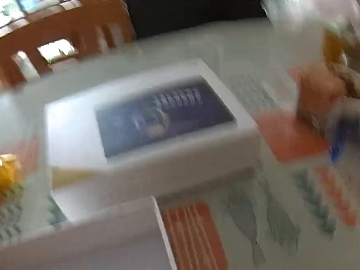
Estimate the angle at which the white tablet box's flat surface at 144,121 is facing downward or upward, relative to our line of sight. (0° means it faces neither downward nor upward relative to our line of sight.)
Upward by 50 degrees
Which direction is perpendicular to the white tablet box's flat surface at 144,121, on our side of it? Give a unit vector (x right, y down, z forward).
[-0.10, -0.73, -0.68]
